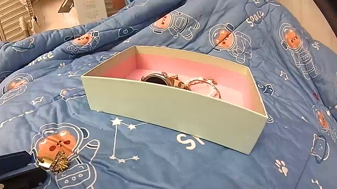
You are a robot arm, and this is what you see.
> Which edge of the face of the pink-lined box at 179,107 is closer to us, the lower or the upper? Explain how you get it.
Normal (right, down, forward): (-0.28, 0.45, -0.85)
Result: the upper edge
